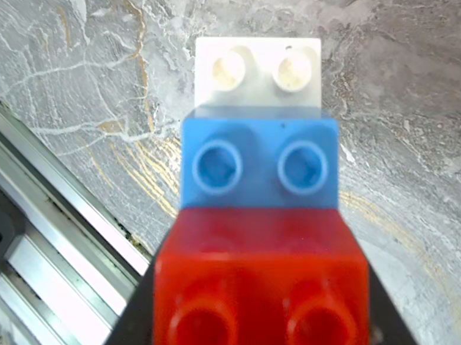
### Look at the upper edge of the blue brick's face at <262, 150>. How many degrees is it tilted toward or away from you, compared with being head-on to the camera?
14° toward

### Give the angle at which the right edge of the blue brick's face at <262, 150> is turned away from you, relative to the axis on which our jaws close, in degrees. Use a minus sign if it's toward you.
4

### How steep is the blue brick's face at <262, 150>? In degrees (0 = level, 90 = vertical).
17°

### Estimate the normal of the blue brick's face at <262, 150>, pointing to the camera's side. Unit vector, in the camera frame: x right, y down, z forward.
(-0.02, 0.29, -0.96)

